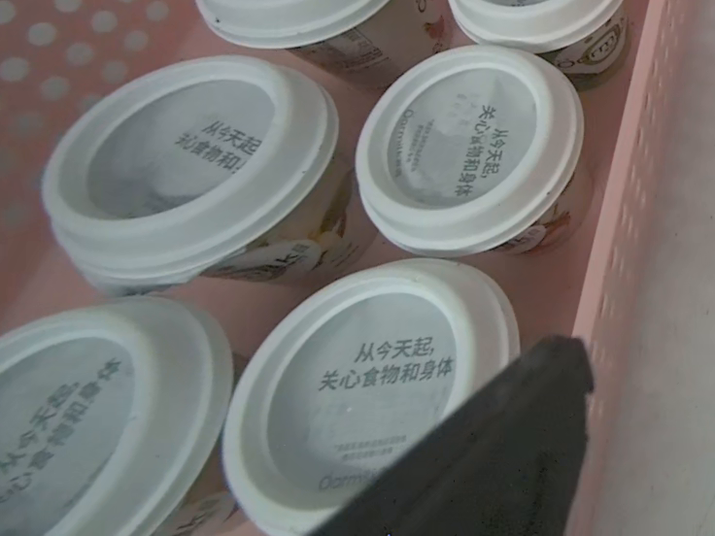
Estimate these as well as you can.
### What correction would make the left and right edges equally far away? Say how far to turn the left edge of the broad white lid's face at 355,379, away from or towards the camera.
turn it 27 degrees towards the camera

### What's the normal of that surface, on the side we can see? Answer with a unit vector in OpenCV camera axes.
(-0.45, -0.16, -0.88)

